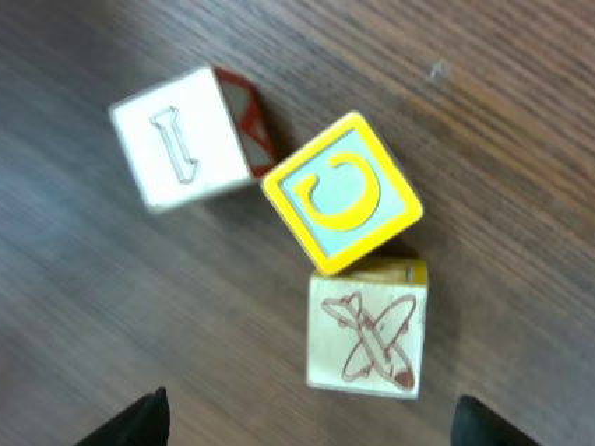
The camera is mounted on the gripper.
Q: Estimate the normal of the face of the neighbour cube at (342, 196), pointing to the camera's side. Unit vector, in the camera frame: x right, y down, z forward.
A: x=-0.23, y=0.14, z=-0.96
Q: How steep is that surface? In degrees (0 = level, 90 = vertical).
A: 2 deg
